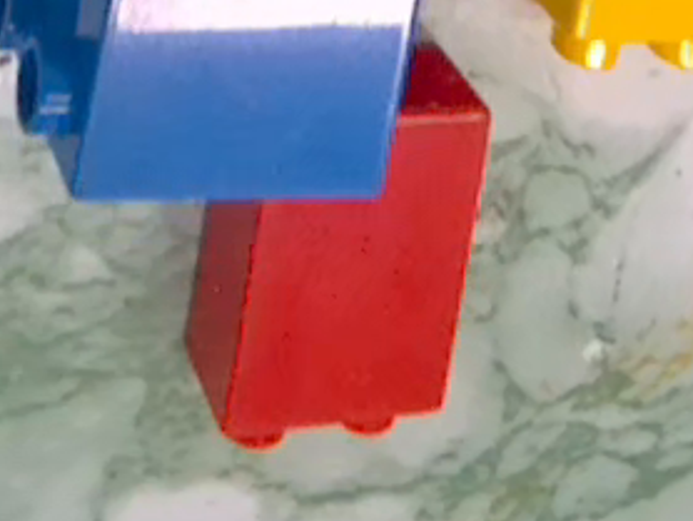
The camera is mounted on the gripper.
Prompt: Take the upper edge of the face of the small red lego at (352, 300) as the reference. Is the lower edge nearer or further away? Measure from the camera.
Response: further away

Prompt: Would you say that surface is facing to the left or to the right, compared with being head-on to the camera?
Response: to the right

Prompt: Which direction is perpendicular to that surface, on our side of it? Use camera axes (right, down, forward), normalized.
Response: x=0.40, y=0.56, z=-0.73

